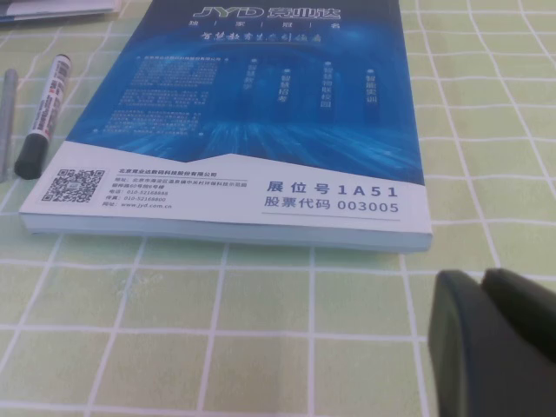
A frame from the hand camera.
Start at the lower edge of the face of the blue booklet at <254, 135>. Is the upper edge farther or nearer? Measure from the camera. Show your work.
Normal (right, down, forward): x=-0.03, y=-0.71, z=-0.70
Result: Farther.
